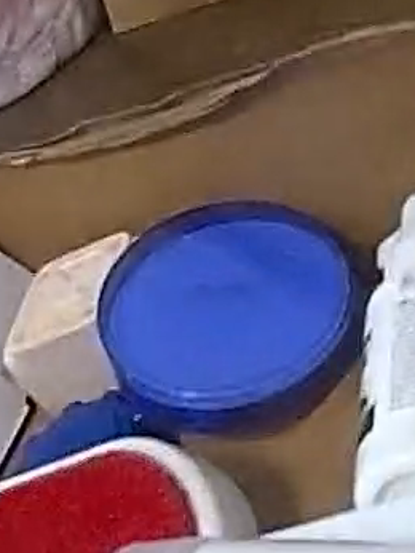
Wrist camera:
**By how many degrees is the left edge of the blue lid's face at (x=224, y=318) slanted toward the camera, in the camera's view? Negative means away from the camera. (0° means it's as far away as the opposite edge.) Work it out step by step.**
Normal (right, down, forward): x=-0.24, y=-0.60, z=-0.77
Result: -16

